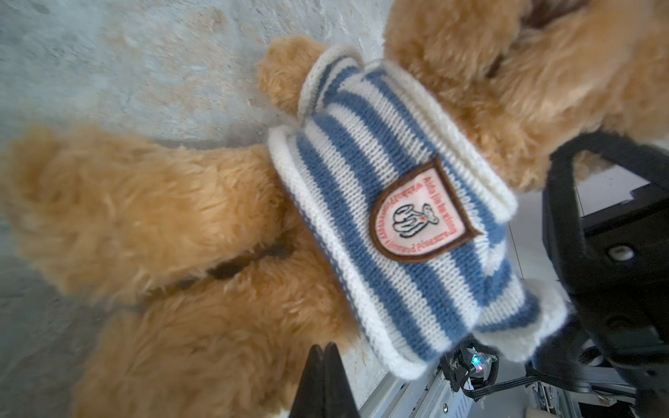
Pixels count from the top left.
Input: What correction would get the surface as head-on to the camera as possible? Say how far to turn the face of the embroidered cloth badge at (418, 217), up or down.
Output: 0°
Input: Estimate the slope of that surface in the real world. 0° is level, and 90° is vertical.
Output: 52°
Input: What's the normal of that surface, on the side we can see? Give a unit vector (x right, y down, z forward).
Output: [-0.11, -0.04, -0.99]
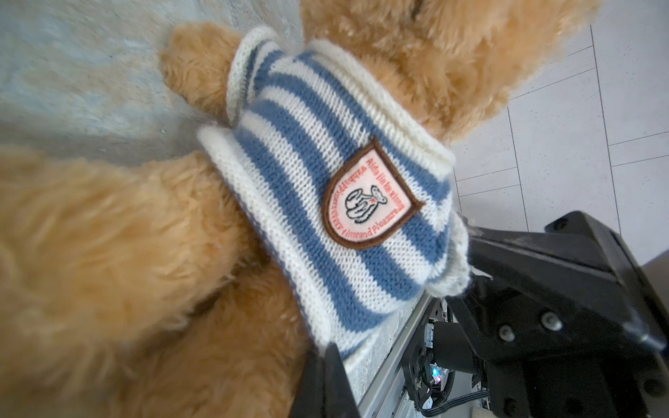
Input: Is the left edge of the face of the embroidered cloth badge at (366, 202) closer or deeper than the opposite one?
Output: Closer
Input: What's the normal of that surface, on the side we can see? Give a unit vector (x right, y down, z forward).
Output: [0.17, -0.05, -0.98]
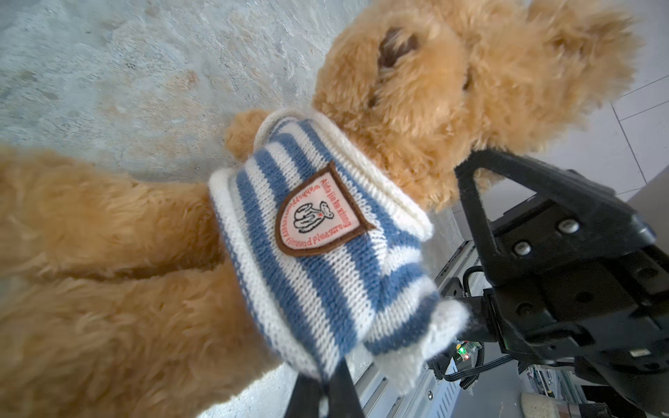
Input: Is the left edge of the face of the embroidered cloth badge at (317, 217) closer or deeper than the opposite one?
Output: Deeper
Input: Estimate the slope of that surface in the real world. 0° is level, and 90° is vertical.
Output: 51°
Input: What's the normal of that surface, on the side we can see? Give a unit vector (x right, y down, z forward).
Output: [-0.15, -0.47, -0.87]
